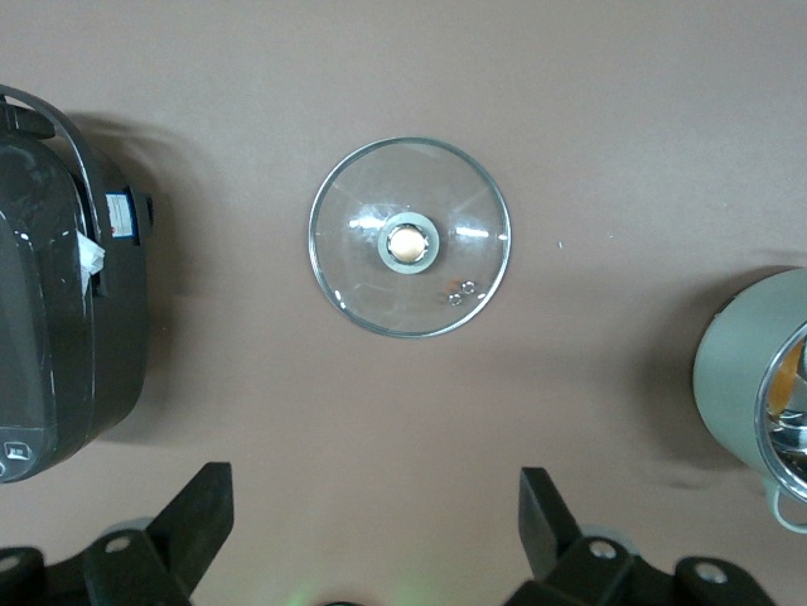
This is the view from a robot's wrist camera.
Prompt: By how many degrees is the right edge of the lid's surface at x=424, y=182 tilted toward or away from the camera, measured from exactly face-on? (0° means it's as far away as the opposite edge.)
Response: 1 degree toward.

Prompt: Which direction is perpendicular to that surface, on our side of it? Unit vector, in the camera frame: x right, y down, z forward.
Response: (-0.05, 0.18, -0.98)

